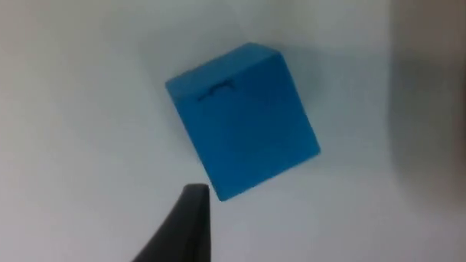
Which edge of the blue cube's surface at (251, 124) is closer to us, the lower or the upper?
Upper
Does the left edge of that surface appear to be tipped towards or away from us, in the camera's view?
Towards
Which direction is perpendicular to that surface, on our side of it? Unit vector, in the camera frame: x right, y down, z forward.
[0.21, 0.22, -0.95]
